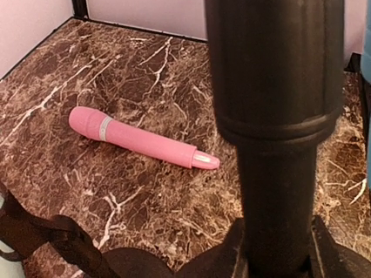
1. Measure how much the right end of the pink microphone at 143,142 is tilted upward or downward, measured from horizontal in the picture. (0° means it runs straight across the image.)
down by 19 deg
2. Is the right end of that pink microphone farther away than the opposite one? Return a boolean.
false
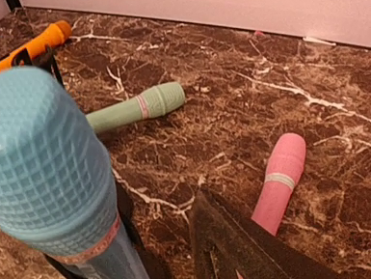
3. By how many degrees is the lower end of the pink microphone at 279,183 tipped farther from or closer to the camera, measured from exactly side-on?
closer by 24 deg
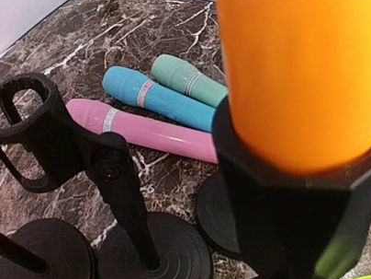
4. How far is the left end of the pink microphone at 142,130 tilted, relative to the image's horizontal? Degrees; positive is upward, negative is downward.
16
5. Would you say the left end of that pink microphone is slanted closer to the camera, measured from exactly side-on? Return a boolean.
false
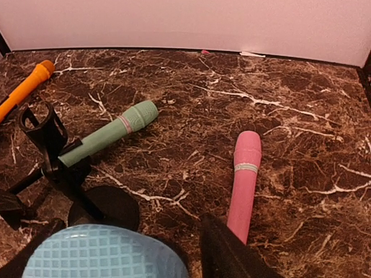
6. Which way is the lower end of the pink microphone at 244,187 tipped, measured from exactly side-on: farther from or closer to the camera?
closer
